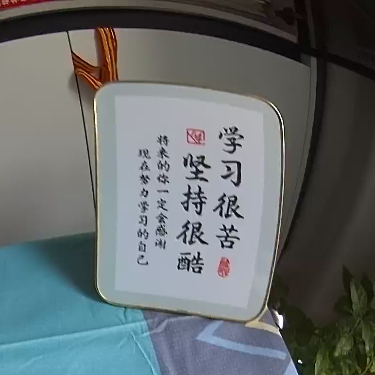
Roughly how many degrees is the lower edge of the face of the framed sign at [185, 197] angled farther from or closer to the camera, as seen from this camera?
Farther by 2 degrees
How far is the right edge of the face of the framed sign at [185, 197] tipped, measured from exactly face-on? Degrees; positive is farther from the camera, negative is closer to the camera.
5
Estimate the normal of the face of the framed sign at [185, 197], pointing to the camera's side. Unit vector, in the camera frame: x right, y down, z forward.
(0.10, 0.00, -1.00)
